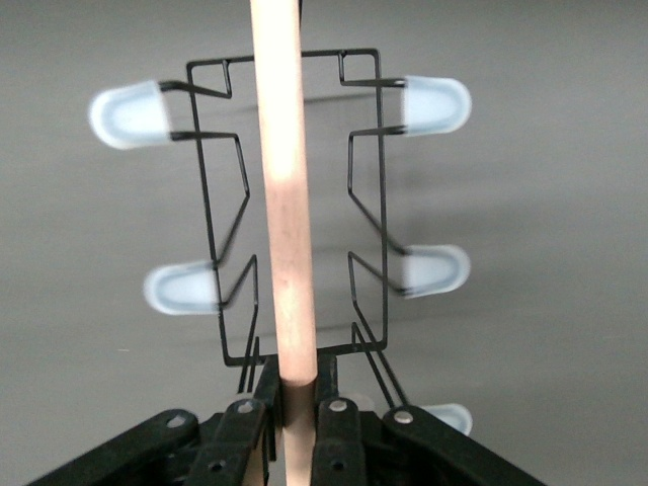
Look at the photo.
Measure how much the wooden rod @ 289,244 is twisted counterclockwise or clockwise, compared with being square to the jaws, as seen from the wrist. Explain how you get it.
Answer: Ends: lower 303,485; upper 275,0
Axis, upper to lower (right, down, forward): [0.04, 0.98, 0.20]
Fingers: [0.01, -0.08, 1.00]
Result: 1 degree CCW
